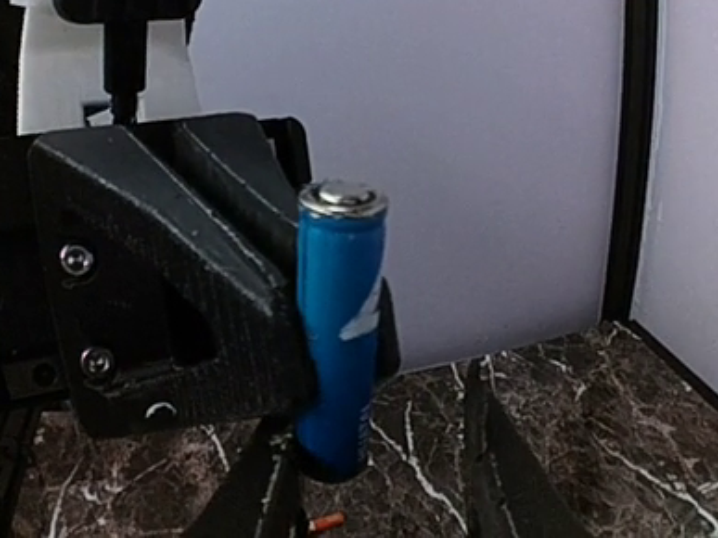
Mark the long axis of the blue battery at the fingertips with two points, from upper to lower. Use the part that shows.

(x=342, y=180) and (x=339, y=481)

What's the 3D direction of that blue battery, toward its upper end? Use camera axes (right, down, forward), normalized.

x=0.03, y=-0.88, z=-0.48

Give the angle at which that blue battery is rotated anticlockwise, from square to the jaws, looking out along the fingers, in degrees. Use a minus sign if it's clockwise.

-3

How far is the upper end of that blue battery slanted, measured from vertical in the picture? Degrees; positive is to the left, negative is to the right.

-1

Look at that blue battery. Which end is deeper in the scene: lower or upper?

Lower.

